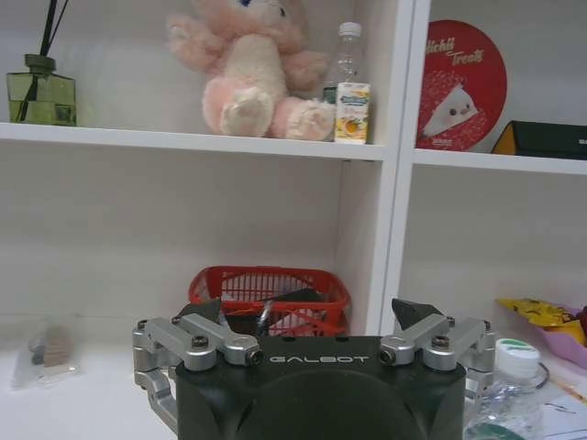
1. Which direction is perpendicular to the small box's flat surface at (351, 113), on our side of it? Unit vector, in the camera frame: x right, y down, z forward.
x=-0.04, y=0.17, z=-0.98
